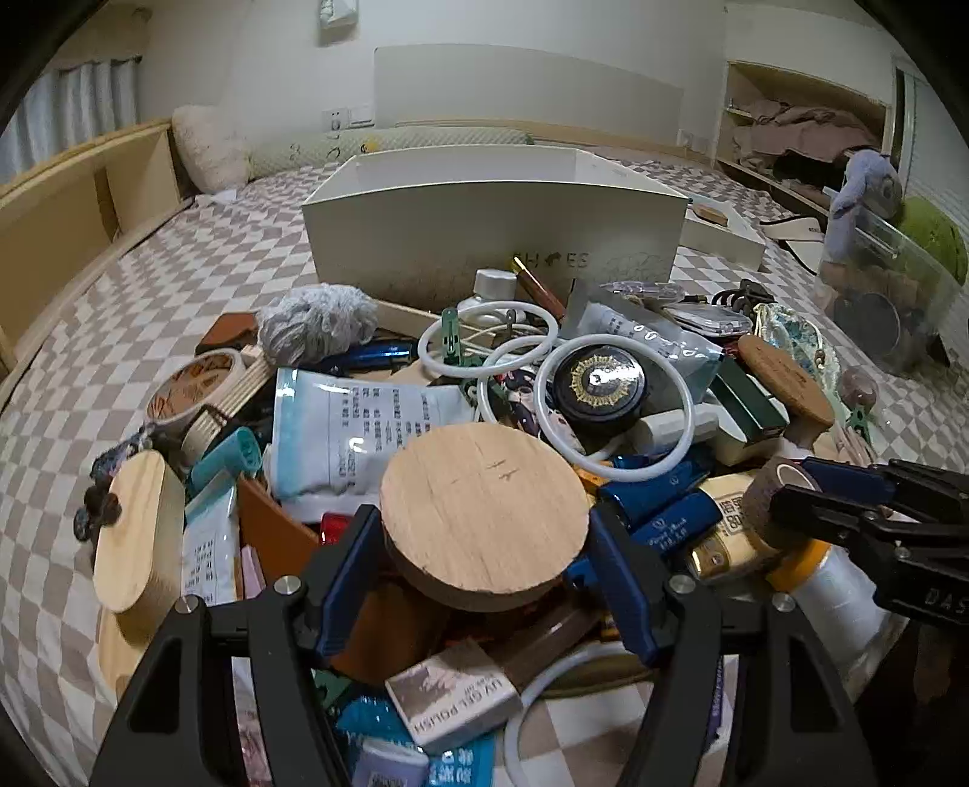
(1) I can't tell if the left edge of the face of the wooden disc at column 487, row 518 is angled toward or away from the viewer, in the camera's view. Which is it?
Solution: Toward
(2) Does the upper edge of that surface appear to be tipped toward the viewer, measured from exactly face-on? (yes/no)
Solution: No
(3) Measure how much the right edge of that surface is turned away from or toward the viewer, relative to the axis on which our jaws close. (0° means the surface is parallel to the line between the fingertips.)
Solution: Away by 6 degrees
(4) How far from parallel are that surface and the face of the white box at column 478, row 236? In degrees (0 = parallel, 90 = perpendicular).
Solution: 88 degrees
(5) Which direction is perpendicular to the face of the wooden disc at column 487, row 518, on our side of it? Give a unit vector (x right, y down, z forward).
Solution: x=0.13, y=-0.77, z=-0.62
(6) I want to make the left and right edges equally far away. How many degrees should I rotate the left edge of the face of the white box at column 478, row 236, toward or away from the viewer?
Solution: Turn it away from the viewer by 10 degrees
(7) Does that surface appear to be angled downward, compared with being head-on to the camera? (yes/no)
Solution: Yes
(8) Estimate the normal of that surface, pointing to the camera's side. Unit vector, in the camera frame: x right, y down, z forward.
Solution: x=0.17, y=0.66, z=-0.73
